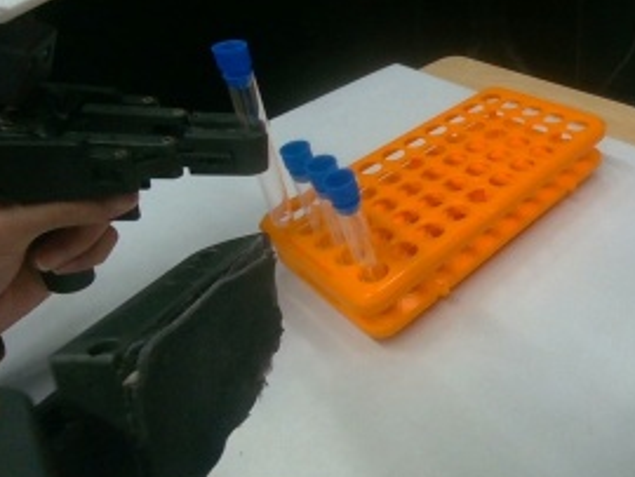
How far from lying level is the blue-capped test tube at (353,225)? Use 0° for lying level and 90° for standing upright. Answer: 84°
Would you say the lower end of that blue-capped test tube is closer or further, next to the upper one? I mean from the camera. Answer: further
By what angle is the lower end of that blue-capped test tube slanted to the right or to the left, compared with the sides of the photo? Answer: to the right by 19°
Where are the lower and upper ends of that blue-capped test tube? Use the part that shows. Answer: (372,280) and (334,170)
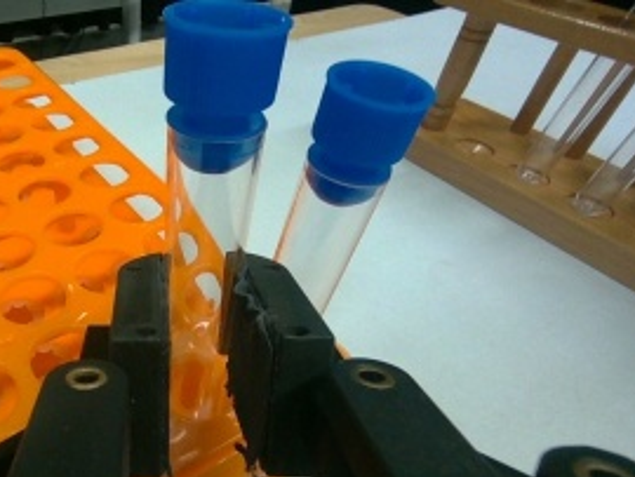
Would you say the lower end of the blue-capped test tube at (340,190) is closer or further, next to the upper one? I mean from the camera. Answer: further
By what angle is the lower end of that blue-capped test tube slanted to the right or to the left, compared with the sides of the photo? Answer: to the left by 21°
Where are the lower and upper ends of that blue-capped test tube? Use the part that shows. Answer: (296,302) and (389,65)
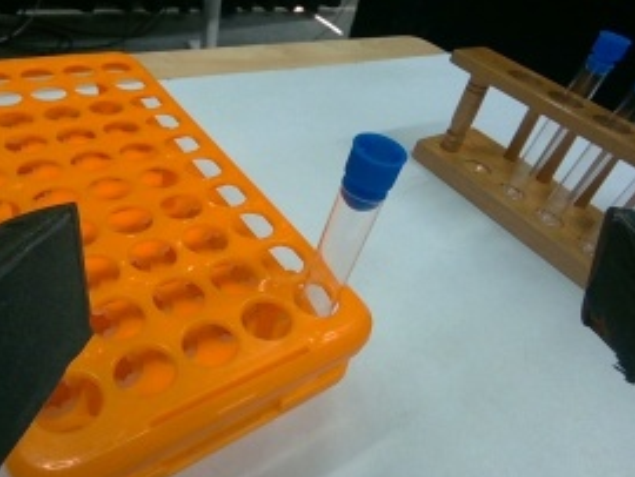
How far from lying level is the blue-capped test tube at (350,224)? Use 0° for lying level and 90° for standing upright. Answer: 88°
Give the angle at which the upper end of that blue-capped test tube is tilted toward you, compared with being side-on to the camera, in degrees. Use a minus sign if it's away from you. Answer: 41
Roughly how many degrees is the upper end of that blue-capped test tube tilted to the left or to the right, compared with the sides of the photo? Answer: to the right by 20°
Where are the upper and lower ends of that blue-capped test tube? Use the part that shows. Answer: (382,135) and (317,313)
